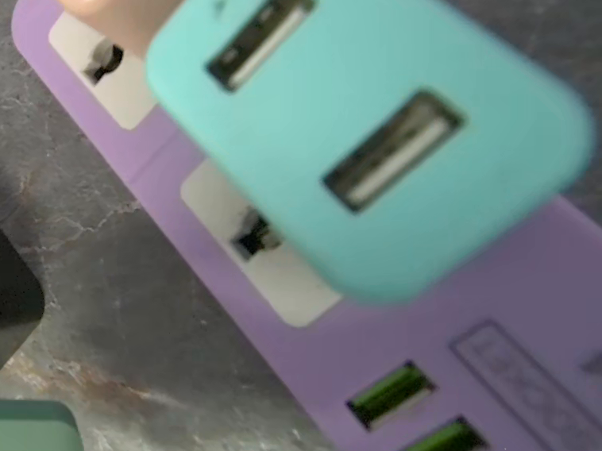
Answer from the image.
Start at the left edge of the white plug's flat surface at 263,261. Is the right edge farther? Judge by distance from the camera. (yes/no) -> No.
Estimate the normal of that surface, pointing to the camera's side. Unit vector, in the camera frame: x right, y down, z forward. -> (-0.19, -0.01, -0.98)
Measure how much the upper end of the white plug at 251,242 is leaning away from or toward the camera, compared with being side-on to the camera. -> Away by 9°.
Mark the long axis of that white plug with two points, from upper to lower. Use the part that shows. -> 191,173 and 316,319
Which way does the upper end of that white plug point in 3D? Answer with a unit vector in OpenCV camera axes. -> (-0.65, -0.75, 0.13)
